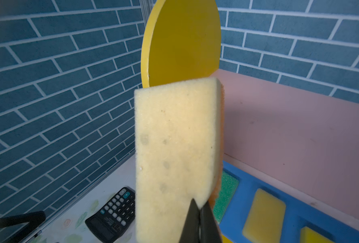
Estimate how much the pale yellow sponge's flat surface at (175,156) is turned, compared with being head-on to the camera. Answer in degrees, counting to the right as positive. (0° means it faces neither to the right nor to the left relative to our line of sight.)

-26

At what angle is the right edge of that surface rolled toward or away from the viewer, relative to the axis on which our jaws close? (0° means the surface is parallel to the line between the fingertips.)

17° toward

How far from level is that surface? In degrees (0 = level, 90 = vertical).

46°

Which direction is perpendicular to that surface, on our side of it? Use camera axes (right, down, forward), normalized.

(-0.41, -0.09, -0.91)

